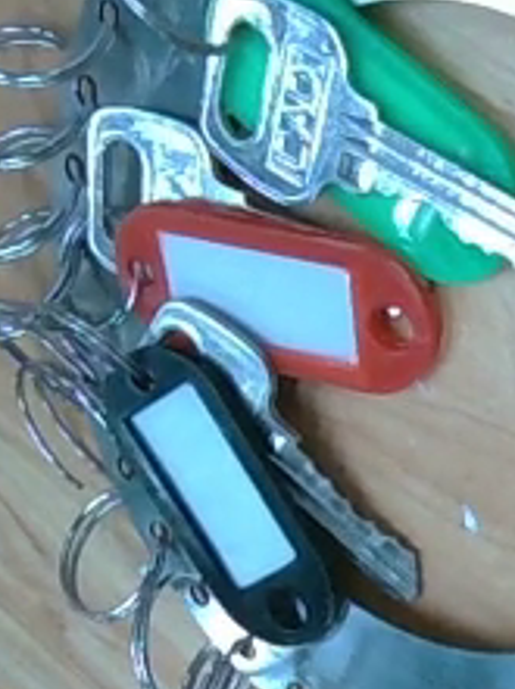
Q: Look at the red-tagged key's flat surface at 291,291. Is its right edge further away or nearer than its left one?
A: Nearer.
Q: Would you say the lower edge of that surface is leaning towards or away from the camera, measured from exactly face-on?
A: Away from the camera.
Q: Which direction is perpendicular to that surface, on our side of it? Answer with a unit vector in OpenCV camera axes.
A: (-0.56, 0.36, -0.74)
